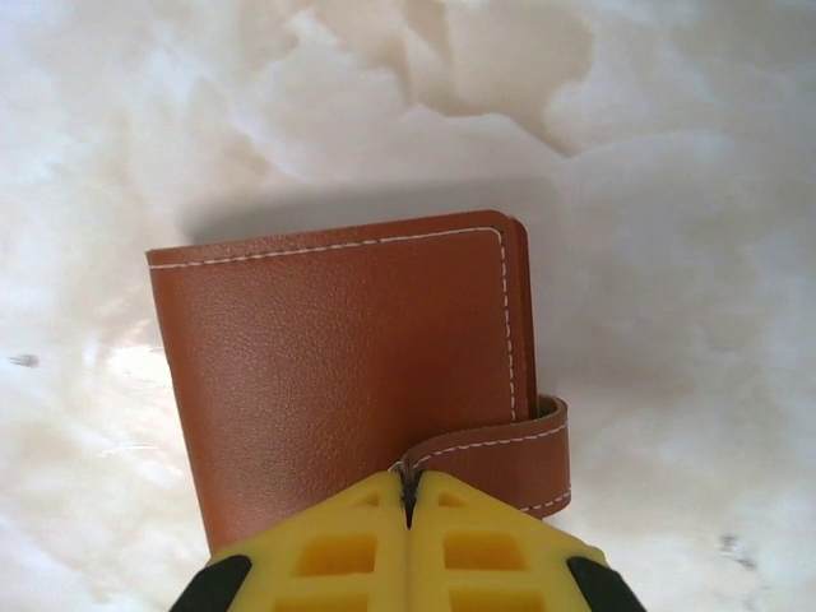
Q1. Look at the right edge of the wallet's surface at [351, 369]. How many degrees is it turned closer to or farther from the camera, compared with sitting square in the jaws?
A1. 0 degrees

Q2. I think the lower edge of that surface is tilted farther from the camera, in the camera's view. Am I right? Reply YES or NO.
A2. YES

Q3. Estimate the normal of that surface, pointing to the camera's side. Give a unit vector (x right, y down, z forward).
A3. (-0.01, 0.21, -0.98)

